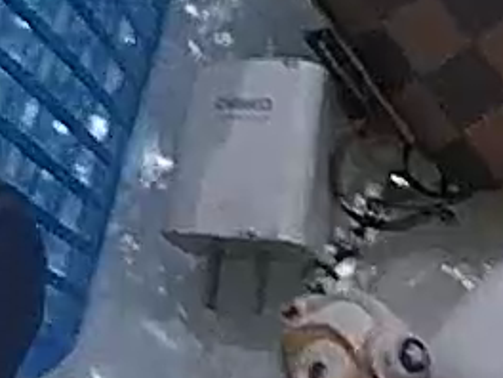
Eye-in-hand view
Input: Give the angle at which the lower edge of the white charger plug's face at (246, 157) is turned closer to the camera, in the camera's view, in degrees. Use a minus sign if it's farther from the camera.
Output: 21
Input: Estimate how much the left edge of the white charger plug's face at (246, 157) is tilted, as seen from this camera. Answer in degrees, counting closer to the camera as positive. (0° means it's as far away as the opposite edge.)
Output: -23
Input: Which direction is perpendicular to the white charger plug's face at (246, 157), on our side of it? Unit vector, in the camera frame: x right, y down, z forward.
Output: [-0.37, -0.31, -0.88]
